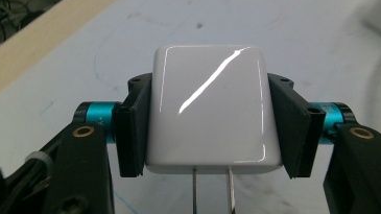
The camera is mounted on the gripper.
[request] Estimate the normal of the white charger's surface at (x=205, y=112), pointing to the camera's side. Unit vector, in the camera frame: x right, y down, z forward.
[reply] x=-0.04, y=-0.29, z=-0.96
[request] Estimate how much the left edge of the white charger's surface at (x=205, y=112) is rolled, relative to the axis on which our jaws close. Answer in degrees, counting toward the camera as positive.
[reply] -3
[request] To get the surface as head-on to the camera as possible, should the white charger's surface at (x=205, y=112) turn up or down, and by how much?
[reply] Turn it down by 16°
